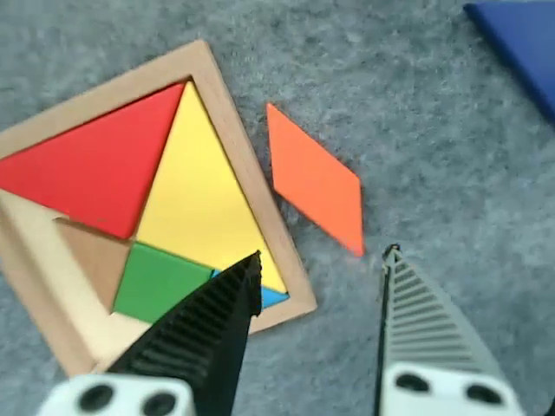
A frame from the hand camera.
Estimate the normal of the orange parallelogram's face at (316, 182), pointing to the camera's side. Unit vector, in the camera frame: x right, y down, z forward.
[0.02, 0.21, -0.98]
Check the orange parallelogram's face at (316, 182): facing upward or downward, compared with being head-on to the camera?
down
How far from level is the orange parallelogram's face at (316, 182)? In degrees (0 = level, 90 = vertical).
3°
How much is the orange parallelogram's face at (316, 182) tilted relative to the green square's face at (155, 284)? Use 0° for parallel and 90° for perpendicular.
2°
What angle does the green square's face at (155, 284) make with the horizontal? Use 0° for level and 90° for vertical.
1°
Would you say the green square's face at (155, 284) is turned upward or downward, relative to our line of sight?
down
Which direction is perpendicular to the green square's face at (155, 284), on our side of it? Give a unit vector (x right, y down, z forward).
[0.00, 0.24, -0.97]
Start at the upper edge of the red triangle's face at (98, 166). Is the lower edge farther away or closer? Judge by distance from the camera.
farther away
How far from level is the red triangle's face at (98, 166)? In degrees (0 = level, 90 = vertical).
1°
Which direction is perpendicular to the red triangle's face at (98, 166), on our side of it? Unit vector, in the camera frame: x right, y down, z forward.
[-0.01, 0.22, -0.98]
